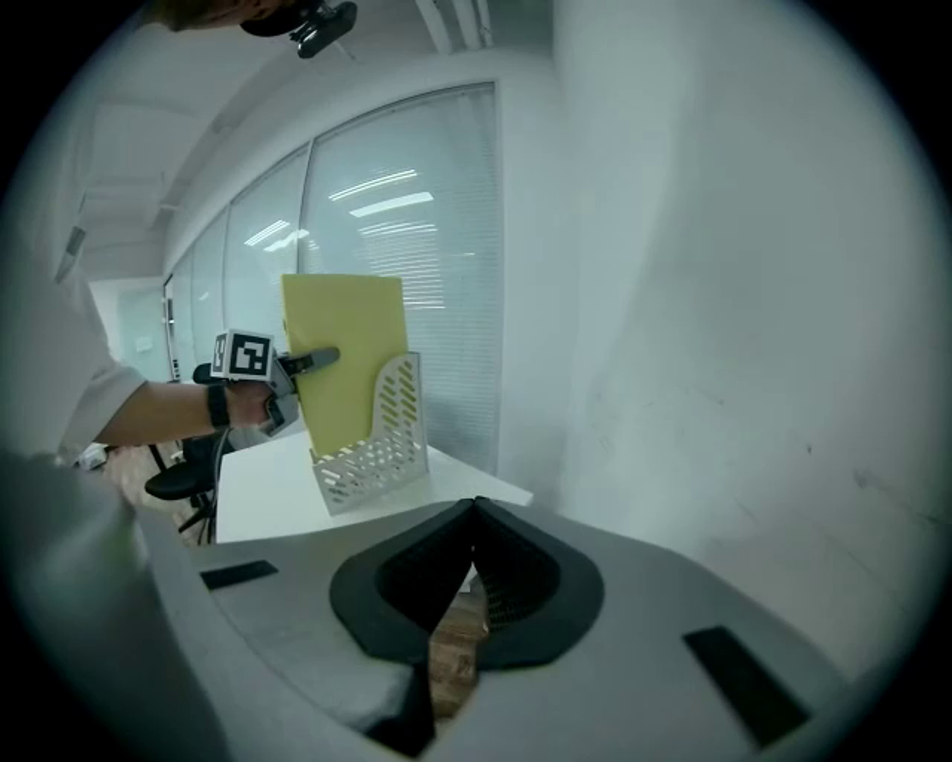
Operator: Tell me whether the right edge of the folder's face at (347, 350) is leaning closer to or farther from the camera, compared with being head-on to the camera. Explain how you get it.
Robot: Normal (right, down, forward): [0.74, 0.13, -0.65]
Result: Farther from the camera
